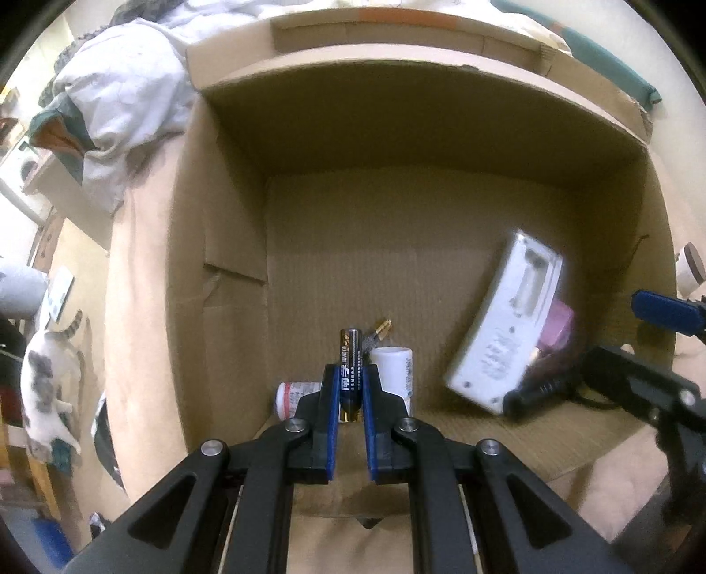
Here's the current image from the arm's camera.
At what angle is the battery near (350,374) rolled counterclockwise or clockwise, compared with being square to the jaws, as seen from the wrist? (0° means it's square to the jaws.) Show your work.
Ends: upper (350,327); lower (351,421)
Axis, lower to upper (right, down, forward): (-0.01, -0.97, 0.23)
Fingers: (-0.02, -0.22, 0.98)
Result: 1 degree counterclockwise
